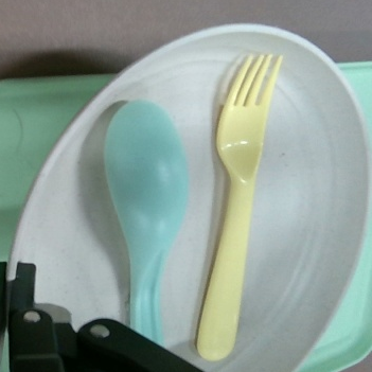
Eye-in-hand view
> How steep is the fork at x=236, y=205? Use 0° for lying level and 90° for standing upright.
1 degree.
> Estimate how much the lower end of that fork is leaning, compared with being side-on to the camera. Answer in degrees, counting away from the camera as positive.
18
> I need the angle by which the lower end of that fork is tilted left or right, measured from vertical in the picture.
6 degrees left.
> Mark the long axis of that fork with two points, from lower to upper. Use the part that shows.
x=218, y=363 and x=252, y=54
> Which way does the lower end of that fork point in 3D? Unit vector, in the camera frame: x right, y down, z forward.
x=-0.09, y=0.96, z=0.25
